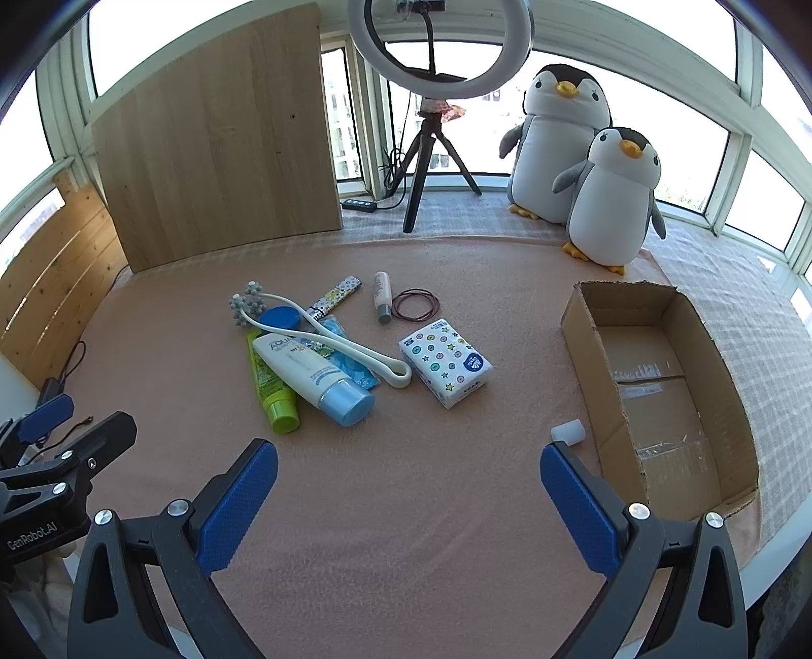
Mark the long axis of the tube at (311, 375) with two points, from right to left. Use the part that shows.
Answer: (366, 415) and (258, 333)
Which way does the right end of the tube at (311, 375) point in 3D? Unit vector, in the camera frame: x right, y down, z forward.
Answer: (0.80, 0.42, -0.43)
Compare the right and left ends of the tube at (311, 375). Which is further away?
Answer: the left end
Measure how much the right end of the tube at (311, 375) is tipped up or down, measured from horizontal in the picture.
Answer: down by 37°
